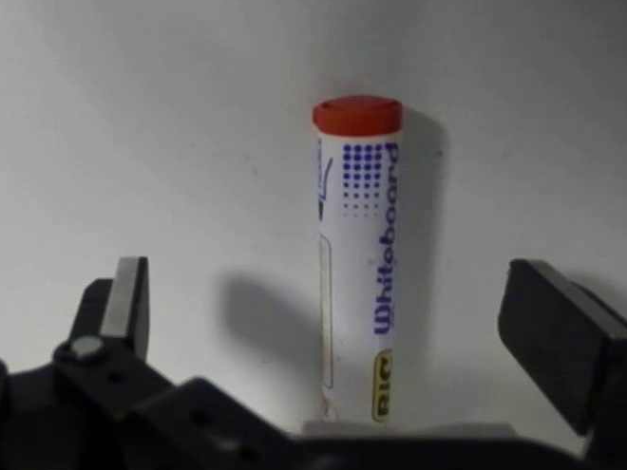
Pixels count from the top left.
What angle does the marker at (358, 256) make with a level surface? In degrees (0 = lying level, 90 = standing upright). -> 5 degrees
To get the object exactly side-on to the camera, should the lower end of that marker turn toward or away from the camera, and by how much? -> Turn it 30 degrees toward the camera
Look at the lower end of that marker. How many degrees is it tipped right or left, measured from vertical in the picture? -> 1 degree left
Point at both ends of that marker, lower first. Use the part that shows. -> (354, 422) and (362, 95)
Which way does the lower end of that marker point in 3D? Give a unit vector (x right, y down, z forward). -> [0.00, 0.90, 0.44]
